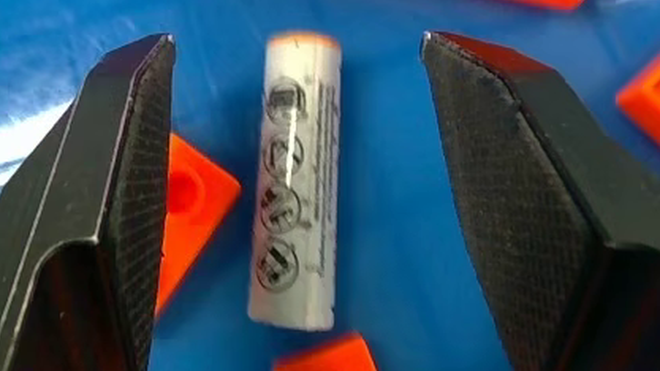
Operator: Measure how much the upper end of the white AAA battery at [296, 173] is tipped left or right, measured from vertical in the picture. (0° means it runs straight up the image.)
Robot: 1 deg right
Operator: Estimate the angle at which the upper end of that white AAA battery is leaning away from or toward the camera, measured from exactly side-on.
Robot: 4 deg away from the camera
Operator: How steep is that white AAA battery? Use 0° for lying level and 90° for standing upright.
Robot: 3 deg
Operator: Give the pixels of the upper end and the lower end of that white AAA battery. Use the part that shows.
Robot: [299, 32] and [294, 329]
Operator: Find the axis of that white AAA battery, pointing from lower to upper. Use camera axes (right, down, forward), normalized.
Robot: (0.03, -1.00, 0.06)
